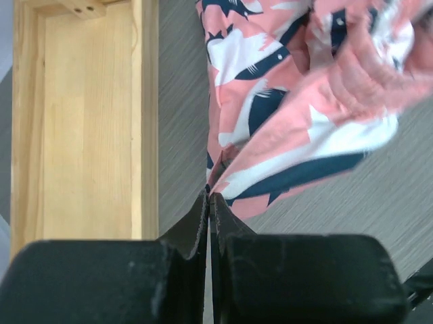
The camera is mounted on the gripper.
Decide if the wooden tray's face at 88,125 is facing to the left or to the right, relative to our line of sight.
To the left.
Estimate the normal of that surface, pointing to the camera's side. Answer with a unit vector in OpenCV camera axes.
x=-0.25, y=-0.03, z=-0.97
